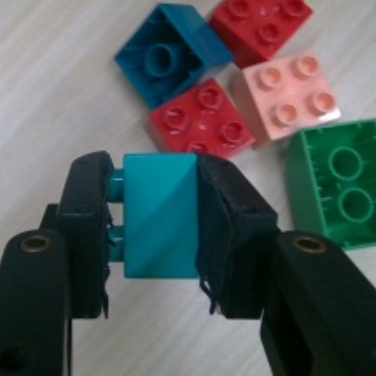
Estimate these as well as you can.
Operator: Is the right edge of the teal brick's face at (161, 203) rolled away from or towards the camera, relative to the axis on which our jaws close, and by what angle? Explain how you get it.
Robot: Normal (right, down, forward): [0.25, -0.09, -0.96]
Line between the fingertips: [0.98, 0.00, 0.18]
Result: Away from the camera by 4 degrees
